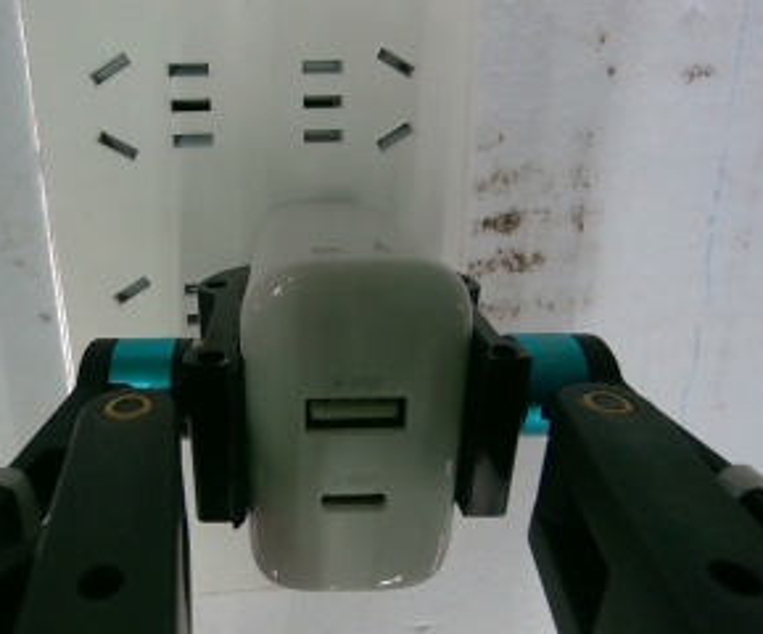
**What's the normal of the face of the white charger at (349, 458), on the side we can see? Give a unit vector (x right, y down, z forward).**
(0.23, 0.31, -0.92)

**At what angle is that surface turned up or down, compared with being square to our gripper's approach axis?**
0 degrees.

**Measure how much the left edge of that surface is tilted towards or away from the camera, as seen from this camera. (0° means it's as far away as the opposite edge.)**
Towards by 12 degrees.

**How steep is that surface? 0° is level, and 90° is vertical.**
3 degrees.

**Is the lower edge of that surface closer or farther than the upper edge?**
Farther.

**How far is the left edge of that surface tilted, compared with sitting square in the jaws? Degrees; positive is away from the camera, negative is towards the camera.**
-3

